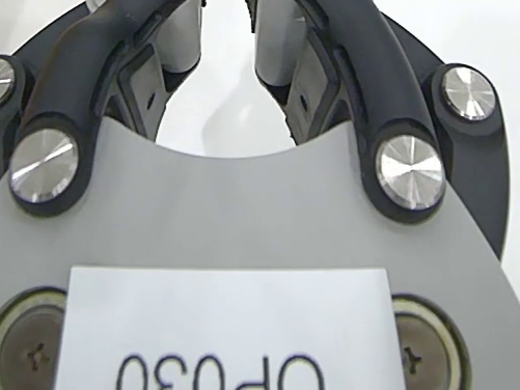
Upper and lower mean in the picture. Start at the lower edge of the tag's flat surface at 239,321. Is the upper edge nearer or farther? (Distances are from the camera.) farther
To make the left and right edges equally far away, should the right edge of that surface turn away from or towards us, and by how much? turn it towards us by 1°
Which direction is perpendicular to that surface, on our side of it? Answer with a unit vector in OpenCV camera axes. [0.04, -0.36, -0.93]
